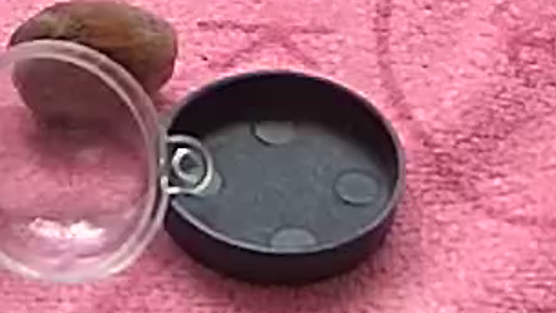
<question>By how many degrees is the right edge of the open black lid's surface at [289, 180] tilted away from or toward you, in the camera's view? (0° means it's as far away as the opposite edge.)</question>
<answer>away by 9 degrees</answer>
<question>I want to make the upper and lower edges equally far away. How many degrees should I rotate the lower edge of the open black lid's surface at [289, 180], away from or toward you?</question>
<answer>turn it away from me by 42 degrees</answer>
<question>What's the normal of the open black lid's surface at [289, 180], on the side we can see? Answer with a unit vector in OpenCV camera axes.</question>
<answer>x=0.11, y=-0.67, z=-0.73</answer>
